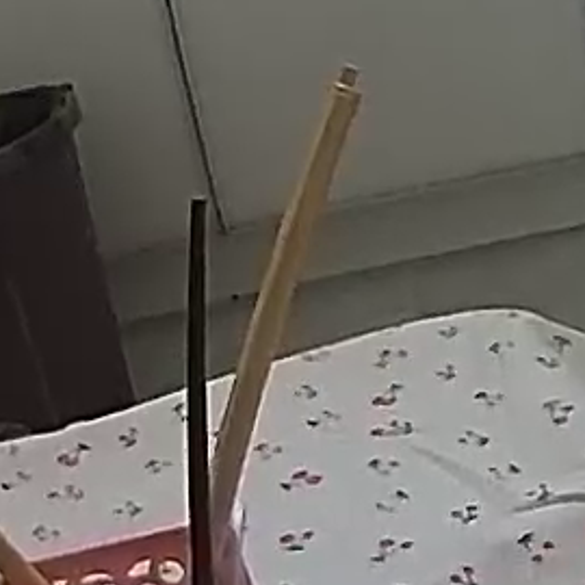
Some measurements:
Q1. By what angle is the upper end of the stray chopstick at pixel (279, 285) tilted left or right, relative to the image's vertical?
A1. Right by 18 degrees

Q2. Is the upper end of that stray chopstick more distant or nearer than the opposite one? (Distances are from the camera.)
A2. Nearer

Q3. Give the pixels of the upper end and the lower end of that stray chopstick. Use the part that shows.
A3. (354, 66) and (214, 508)

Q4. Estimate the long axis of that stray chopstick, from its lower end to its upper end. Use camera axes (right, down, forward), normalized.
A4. [0.30, -0.92, -0.27]

